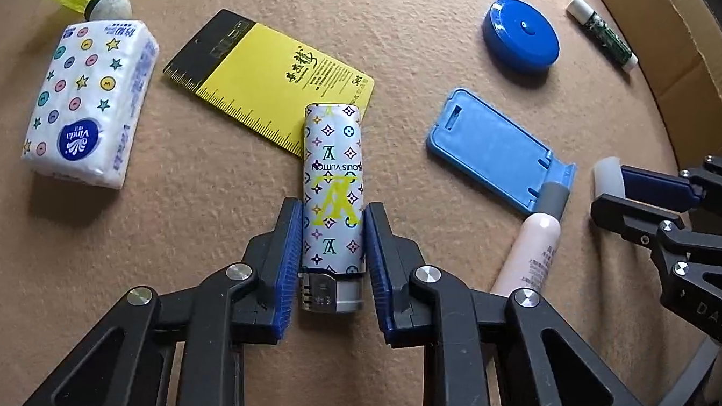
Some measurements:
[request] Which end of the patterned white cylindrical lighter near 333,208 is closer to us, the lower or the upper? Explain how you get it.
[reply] Ends: lower 332,312; upper 334,103
Axis, upper to lower (right, down, forward): x=0.02, y=0.98, z=-0.20
Result: Lower
